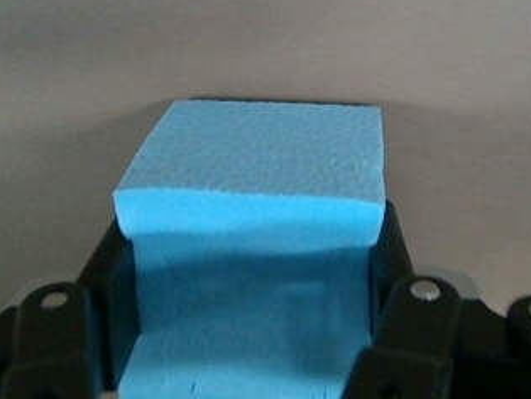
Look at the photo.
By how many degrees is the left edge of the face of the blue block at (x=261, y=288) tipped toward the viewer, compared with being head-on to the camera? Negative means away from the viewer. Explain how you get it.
Normal (right, down, forward): x=-0.10, y=0.46, z=-0.88
Result: -7
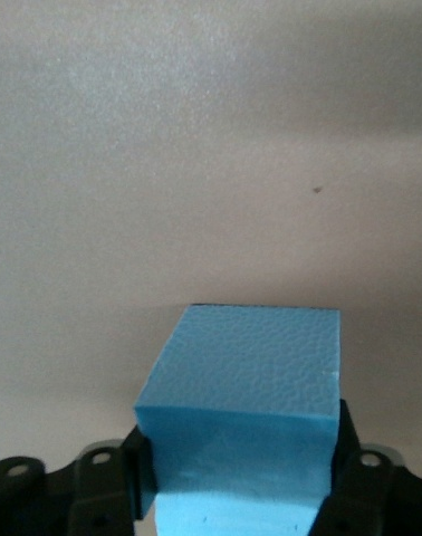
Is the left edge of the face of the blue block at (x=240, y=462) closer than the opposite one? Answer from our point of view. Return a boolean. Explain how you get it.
Normal (right, down, forward): x=-0.22, y=0.37, z=-0.90
Result: false
